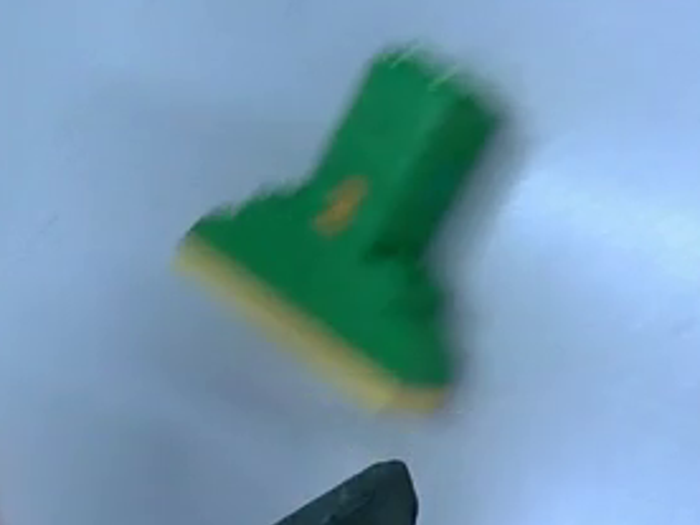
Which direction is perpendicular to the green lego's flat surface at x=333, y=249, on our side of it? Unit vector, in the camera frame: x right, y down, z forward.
[-0.52, -0.14, -0.84]
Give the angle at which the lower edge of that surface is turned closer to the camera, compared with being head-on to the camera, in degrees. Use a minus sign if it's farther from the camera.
10
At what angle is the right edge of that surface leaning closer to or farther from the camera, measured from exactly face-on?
closer to the camera by 33°
